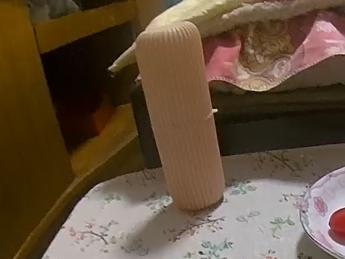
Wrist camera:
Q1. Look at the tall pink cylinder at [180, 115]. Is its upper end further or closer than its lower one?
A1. Closer.

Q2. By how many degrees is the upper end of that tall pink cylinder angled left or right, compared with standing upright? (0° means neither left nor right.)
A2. Right by 2°.

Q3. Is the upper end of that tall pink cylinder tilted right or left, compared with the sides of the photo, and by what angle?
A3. Left by 10°.

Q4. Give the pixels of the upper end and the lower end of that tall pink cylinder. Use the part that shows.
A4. [165, 20] and [199, 211]

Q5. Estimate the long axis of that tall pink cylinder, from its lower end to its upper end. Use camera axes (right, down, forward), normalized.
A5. (-0.21, -0.93, -0.32)

